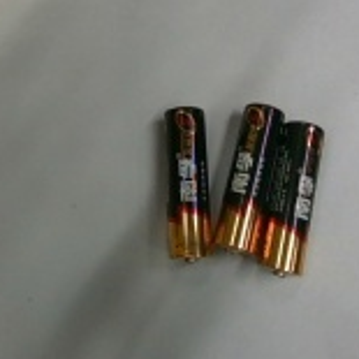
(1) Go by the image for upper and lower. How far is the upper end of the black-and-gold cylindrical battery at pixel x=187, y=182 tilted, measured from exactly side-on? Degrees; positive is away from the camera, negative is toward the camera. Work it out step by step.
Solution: Ends: upper x=186, y=107; lower x=189, y=260
Axis, lower to upper (right, down, forward): [-0.01, -0.99, 0.10]
Result: 6
